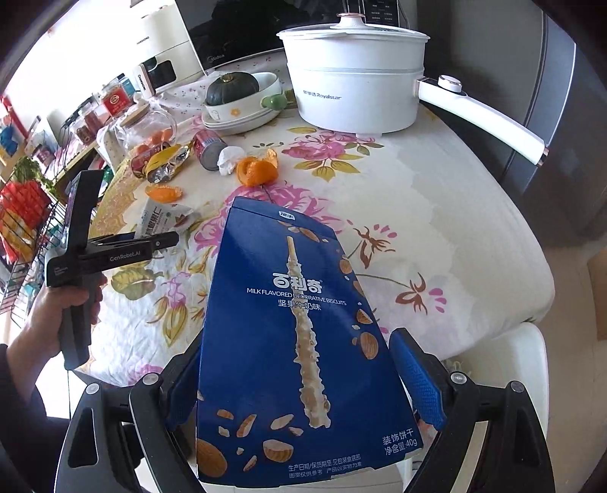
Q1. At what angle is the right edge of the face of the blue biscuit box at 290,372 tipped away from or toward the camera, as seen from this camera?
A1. away from the camera by 18 deg

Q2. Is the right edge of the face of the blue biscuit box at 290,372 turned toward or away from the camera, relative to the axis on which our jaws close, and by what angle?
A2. away from the camera by 19 deg

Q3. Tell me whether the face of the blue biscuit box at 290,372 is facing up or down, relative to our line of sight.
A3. up

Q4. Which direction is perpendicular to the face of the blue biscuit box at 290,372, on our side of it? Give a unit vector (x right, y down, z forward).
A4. [0.33, -0.76, -0.55]

